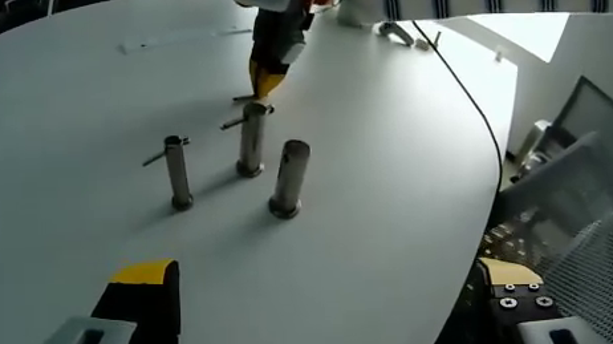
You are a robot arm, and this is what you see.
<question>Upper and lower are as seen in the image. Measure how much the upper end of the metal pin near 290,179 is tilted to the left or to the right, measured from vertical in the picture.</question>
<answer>12 deg right</answer>
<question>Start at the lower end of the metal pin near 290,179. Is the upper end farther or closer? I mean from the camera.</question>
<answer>closer</answer>
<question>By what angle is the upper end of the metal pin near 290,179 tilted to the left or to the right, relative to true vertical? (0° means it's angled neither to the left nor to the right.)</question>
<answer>0 deg</answer>
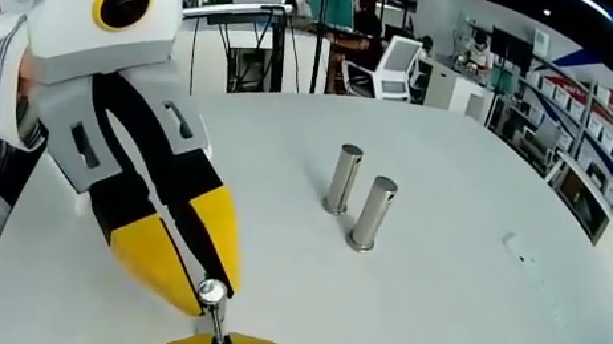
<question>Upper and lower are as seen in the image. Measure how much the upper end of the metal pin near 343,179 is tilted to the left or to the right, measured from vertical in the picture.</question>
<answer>17 deg right</answer>
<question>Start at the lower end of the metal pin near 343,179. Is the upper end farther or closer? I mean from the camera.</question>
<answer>closer</answer>
